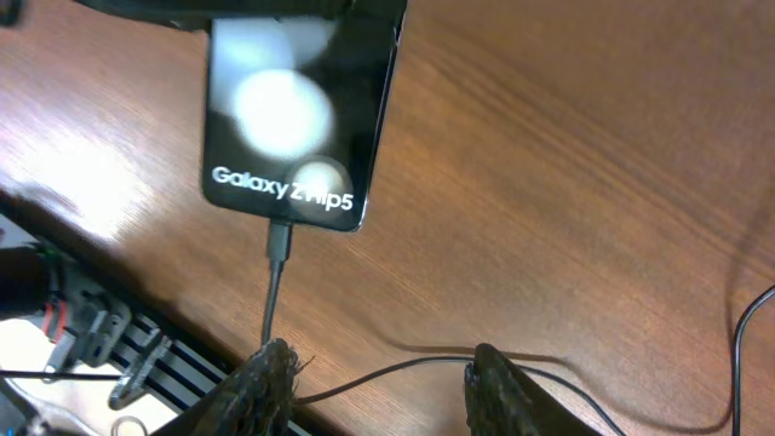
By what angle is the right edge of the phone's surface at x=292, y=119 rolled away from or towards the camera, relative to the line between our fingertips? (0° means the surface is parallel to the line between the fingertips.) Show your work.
Normal (right, down, forward): [-0.03, 0.31, -0.95]
Line between the fingertips: [1.00, 0.01, 0.00]
Result: towards by 2 deg
